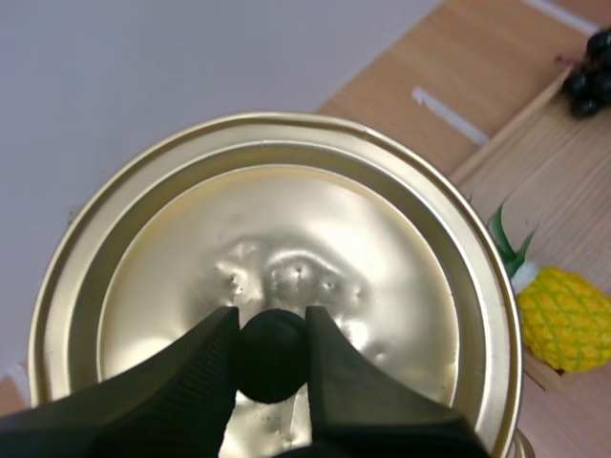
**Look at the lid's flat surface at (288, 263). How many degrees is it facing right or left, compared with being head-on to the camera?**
Left by 5°.

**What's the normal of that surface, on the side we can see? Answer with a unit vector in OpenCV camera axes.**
(-0.04, -0.11, -0.99)

